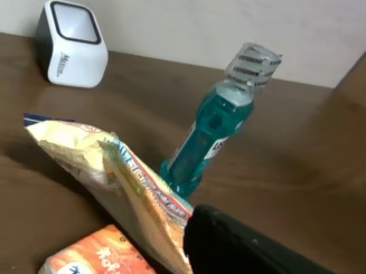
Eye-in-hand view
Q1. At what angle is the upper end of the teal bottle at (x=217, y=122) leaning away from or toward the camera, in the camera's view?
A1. toward by 27 deg

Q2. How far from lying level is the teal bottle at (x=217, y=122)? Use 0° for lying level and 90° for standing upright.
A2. 86 deg

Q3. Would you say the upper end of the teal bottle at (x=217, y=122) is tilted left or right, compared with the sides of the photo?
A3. right

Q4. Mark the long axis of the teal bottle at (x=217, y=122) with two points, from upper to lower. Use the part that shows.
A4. (x=265, y=48) and (x=173, y=190)

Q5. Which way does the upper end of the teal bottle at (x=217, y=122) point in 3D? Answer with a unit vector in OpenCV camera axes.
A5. x=0.43, y=-0.76, z=-0.50

